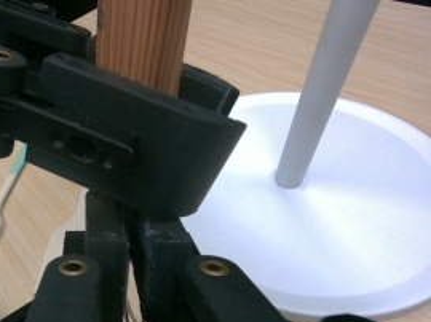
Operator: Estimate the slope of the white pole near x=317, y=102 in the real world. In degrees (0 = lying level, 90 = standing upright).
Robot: 85°
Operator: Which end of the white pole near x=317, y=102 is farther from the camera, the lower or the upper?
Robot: the lower end
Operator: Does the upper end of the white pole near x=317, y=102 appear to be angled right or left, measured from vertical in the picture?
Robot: right
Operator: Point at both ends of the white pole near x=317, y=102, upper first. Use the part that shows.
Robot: x=355, y=0 and x=285, y=187
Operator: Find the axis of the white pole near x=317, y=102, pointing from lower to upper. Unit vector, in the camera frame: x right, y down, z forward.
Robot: x=0.07, y=-0.68, z=-0.73
